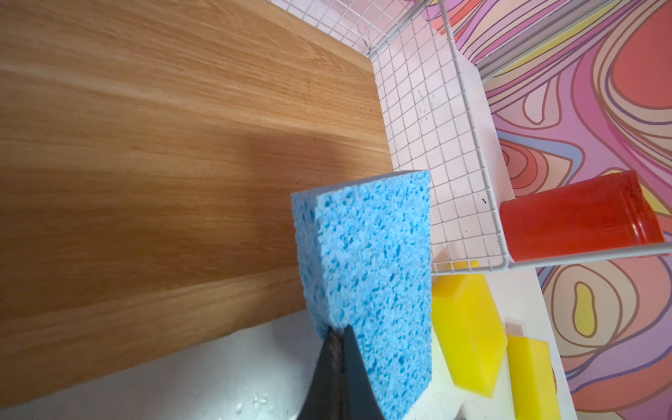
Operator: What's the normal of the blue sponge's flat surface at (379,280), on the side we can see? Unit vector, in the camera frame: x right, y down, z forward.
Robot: [0.61, 0.10, -0.78]
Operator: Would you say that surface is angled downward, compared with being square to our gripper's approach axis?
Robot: No
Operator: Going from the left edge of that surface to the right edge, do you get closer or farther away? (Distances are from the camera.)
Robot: Farther away
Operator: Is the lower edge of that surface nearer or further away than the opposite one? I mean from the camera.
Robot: Further away
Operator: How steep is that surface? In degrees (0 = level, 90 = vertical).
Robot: 18°
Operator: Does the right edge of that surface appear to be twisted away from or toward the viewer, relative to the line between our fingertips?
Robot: Away from the viewer
